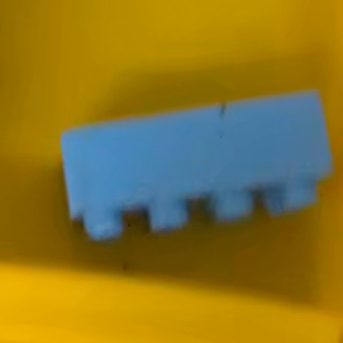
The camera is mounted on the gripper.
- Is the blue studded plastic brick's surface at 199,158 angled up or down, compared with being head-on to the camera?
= Up
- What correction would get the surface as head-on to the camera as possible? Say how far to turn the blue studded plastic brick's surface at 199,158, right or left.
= Turn it left by 8°
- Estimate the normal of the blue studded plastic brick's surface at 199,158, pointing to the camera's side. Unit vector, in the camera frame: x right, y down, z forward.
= (0.10, -0.14, -0.98)
